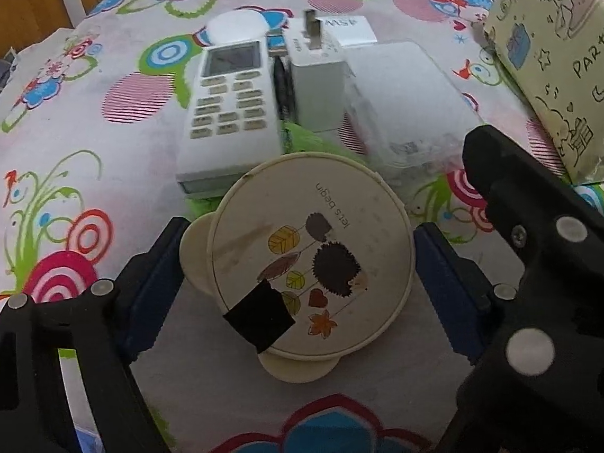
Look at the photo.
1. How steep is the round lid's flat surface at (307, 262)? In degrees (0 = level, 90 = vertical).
23 deg
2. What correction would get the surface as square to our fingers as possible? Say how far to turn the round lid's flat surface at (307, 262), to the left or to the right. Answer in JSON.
{"turn": "left", "degrees": 9}
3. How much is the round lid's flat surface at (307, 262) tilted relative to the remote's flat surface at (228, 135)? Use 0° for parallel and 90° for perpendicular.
24 deg
